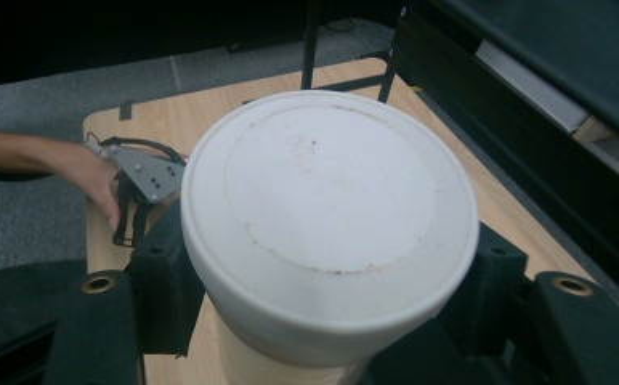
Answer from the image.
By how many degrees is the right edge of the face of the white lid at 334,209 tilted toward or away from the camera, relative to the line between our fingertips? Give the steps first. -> Normal (right, down, forward): (0.13, -0.60, -0.79)
Line between the fingertips: (1.00, 0.01, 0.09)
Result: away from the camera by 3 deg
